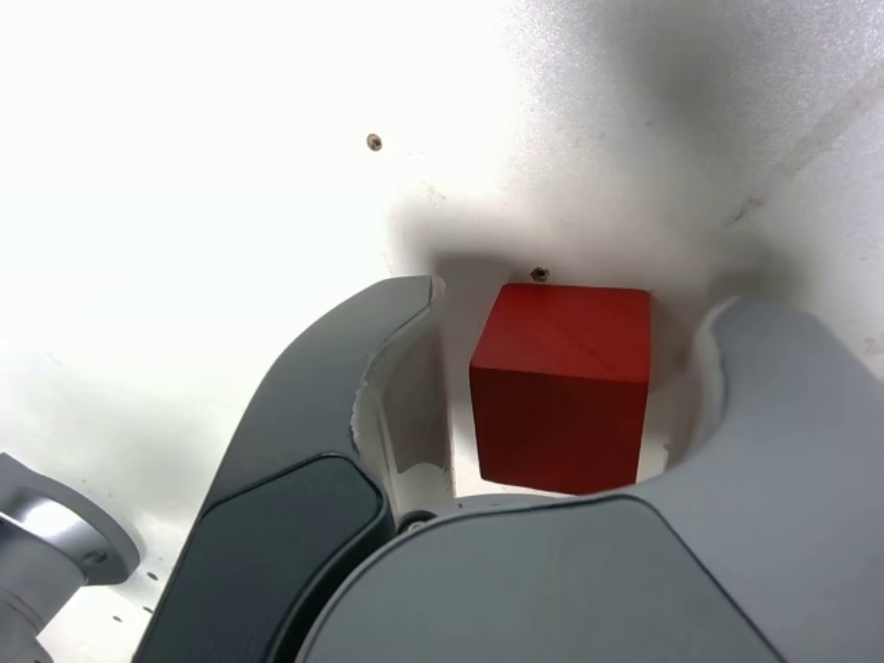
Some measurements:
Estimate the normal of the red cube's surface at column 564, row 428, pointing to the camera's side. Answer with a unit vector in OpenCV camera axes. x=-0.31, y=0.49, z=-0.81
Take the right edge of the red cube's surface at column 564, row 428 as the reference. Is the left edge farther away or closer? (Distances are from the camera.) farther away
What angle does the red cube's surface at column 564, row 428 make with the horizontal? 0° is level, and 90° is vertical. 5 deg
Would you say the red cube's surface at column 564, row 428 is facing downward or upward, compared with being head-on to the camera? down
